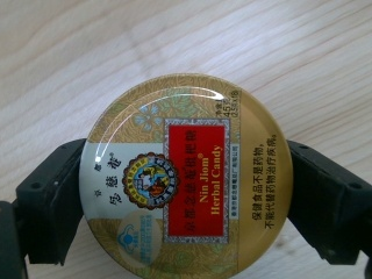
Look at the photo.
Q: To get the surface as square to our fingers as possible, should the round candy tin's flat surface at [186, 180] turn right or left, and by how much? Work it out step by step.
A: Normal (right, down, forward): (0.09, 0.03, -1.00)
Fingers: (-0.12, -0.30, 0.95)
Result: turn it 2 deg right
